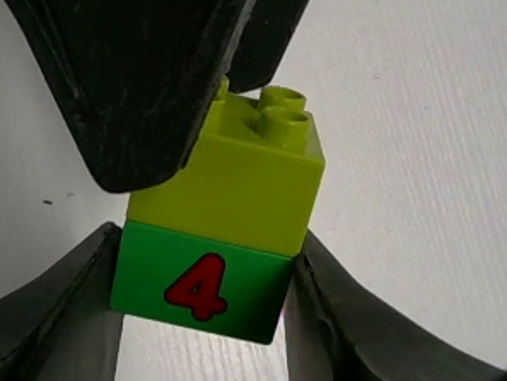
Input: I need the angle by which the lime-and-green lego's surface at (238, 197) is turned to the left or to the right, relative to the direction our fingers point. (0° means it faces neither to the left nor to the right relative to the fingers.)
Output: left by 1 degree
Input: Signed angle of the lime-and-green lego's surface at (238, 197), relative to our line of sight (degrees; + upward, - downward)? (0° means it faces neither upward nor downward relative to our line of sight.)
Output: -21
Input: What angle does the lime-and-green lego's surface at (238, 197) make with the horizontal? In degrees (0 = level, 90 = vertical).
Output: 31 degrees
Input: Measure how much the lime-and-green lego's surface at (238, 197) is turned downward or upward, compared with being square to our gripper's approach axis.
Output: up by 33 degrees
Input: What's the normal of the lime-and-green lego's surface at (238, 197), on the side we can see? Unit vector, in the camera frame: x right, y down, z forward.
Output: [0.01, 0.35, -0.94]
